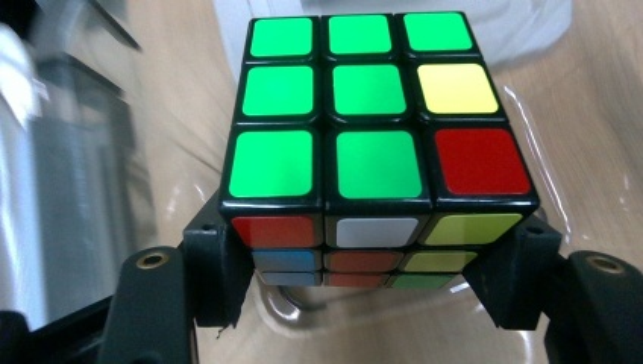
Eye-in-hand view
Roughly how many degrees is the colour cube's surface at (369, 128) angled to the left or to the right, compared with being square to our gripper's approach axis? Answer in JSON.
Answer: {"direction": "left", "degrees": 4}
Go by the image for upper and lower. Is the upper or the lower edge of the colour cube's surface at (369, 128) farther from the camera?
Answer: upper
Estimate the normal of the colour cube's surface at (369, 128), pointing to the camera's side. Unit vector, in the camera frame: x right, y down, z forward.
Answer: [-0.04, -0.44, -0.90]
